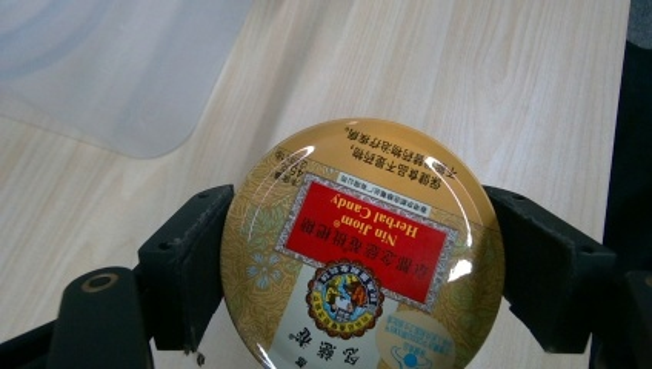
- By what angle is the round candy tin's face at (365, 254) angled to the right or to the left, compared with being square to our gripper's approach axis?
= 1 degree to the left
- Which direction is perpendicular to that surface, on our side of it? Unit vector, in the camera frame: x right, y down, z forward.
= x=-0.02, y=-0.11, z=-0.99
